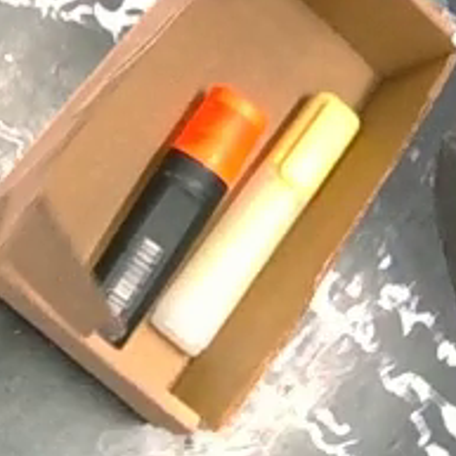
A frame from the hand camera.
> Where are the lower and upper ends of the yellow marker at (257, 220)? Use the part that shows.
(170, 342) and (341, 101)
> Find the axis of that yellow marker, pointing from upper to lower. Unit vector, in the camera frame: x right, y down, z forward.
x=-0.56, y=0.77, z=-0.30
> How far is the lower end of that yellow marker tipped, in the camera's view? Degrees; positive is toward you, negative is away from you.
19
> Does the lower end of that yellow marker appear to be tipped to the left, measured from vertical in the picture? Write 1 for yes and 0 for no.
1
